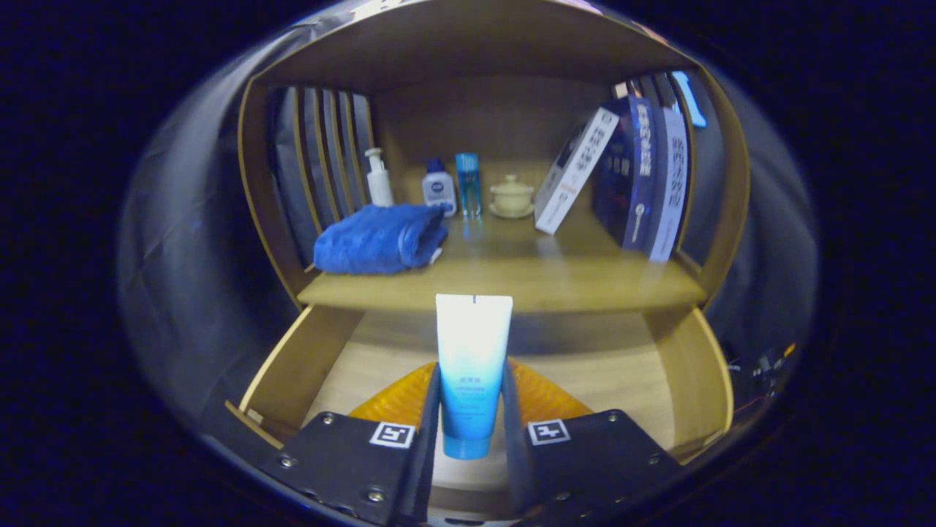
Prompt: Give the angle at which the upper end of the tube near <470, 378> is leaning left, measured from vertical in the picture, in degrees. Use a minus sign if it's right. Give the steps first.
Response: Ends: upper <477, 295>; lower <462, 458>
Result: -5

